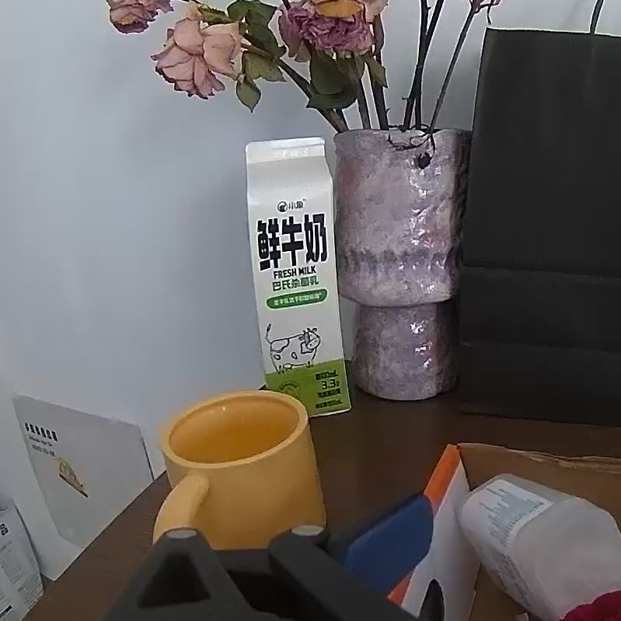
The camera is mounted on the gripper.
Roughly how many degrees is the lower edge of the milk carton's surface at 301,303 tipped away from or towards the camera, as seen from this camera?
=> Away by 13°.
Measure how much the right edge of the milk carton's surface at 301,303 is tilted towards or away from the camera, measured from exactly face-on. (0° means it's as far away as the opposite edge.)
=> Away by 8°.
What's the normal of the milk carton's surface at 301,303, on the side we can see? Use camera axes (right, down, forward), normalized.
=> (0.15, 0.24, -0.96)
